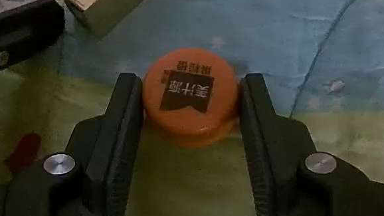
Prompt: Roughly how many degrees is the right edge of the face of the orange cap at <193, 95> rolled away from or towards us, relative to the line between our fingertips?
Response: Towards by 1°

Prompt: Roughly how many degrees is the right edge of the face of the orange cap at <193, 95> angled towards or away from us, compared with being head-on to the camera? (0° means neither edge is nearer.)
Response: Towards by 1°

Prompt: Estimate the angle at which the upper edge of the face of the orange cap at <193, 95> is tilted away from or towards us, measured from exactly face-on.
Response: Away by 23°

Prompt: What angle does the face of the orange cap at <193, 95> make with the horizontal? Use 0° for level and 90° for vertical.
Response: 7°

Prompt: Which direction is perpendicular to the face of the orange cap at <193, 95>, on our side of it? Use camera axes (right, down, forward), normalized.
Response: (-0.02, -0.36, -0.93)

